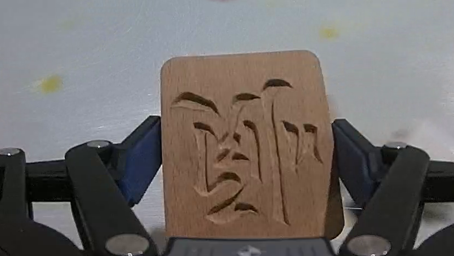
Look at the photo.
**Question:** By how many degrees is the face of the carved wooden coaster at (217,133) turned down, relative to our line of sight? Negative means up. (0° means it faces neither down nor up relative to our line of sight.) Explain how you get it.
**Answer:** Normal (right, down, forward): (0.00, -0.14, -0.99)
Result: -7

